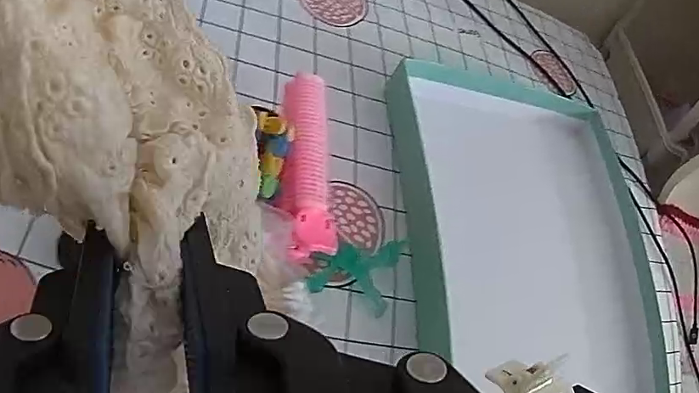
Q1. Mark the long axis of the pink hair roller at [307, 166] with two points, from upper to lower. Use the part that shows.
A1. [303, 72] and [308, 259]

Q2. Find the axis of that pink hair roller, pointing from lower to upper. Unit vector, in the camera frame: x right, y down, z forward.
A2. x=-0.07, y=-0.93, z=0.37

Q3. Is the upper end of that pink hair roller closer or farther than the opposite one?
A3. Farther.

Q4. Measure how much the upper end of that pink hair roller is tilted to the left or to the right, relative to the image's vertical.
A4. 2° to the left.

